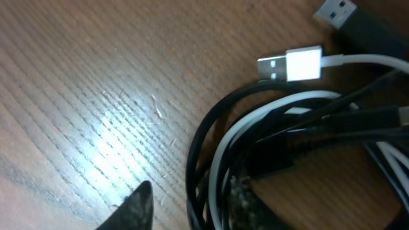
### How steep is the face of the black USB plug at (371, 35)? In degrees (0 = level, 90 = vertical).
4 degrees.

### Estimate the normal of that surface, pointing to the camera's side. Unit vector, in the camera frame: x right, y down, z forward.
(-0.12, 0.10, -0.99)

